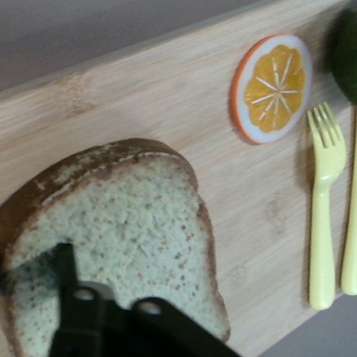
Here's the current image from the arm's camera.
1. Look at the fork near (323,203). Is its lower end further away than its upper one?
yes
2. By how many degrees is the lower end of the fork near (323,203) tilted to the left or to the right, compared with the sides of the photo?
3 degrees left
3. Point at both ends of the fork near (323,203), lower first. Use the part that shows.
(317,309) and (329,102)
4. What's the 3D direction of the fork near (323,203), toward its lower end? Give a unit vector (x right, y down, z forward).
[0.08, 0.82, 0.57]
